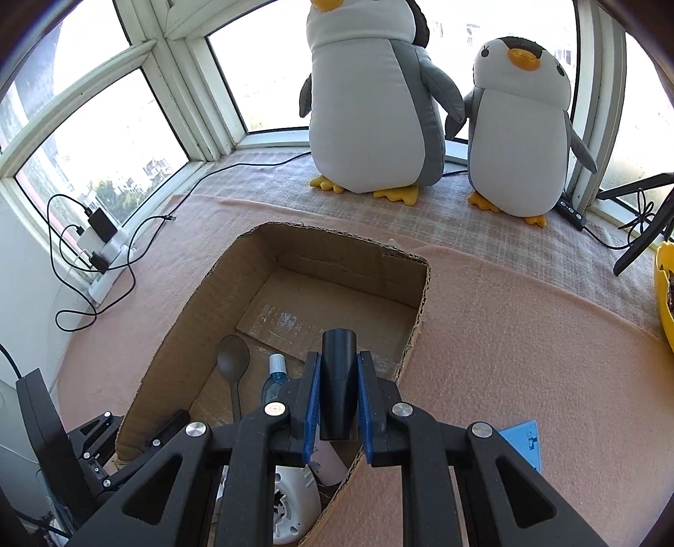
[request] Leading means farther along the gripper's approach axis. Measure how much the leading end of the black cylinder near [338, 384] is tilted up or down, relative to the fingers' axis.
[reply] 43° up.
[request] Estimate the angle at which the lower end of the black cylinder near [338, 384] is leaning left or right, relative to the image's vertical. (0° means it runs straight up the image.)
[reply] 1° left.
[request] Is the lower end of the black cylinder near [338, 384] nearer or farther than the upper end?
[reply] Nearer.
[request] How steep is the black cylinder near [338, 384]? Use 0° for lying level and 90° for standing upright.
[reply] 1°.
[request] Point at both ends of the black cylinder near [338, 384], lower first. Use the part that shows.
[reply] [337, 440] and [339, 328]
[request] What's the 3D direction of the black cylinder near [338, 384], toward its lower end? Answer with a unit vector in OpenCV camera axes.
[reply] (-0.02, 0.81, -0.59)
